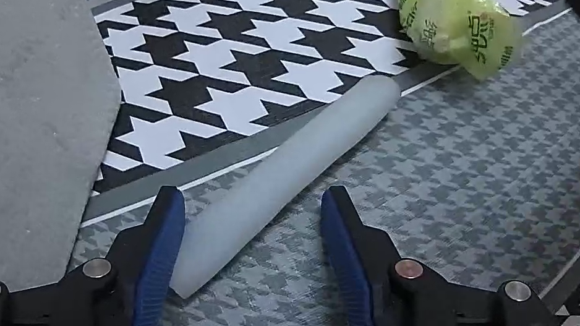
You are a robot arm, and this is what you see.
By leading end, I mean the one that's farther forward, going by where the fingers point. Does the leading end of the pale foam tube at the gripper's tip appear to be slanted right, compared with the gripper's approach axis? Yes
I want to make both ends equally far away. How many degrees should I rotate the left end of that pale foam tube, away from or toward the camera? Turn it away from the camera by 20°
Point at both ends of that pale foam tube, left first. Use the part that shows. (x=164, y=279) and (x=389, y=76)
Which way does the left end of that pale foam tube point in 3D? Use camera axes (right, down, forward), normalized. (-0.70, 0.63, -0.34)
